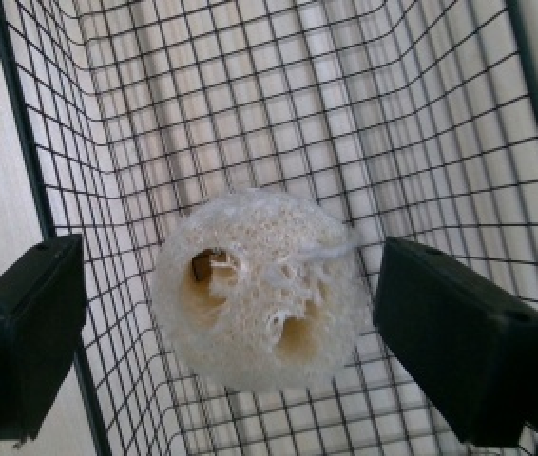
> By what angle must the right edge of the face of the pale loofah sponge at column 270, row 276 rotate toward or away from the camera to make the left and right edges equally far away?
Turn it away from the camera by 3°
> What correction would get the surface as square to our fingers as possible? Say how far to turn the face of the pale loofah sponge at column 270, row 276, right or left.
Turn it right by 14°
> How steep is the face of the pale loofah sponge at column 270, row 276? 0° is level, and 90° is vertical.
13°
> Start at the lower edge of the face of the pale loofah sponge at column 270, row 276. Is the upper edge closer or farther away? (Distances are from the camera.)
Closer
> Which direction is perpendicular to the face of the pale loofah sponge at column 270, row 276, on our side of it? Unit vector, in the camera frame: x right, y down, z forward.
(-0.05, 0.18, -0.98)
